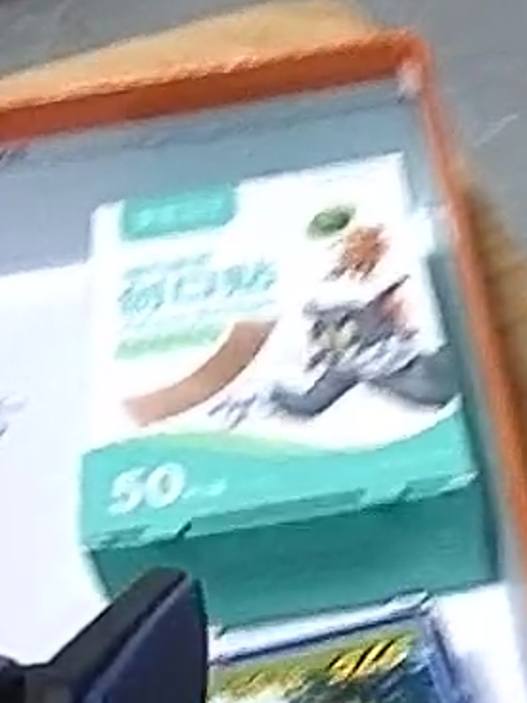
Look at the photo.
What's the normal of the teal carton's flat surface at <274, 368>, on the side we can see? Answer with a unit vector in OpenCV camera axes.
(-0.18, -0.73, -0.66)

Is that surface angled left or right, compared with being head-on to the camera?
Left.

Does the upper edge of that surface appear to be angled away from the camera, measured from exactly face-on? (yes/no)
Yes.

